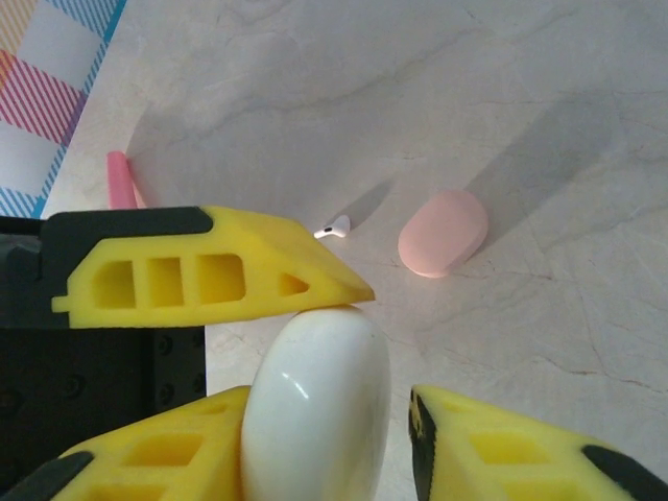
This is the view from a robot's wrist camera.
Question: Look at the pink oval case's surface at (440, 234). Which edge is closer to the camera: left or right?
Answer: the right edge

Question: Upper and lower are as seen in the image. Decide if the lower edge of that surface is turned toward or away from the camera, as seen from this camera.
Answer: toward the camera

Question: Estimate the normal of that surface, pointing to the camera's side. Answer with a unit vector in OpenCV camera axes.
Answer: [-0.47, -0.18, -0.86]

